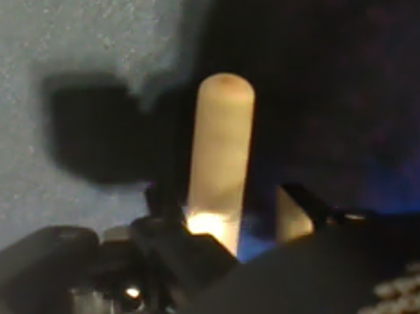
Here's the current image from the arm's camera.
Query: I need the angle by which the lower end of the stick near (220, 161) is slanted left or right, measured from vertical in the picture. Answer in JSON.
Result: {"direction": "left", "degrees": 5}
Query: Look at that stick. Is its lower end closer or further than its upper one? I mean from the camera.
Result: Further.
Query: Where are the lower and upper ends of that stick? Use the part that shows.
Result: (212, 250) and (228, 75)
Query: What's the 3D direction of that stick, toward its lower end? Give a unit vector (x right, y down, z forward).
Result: [-0.09, 0.86, 0.50]
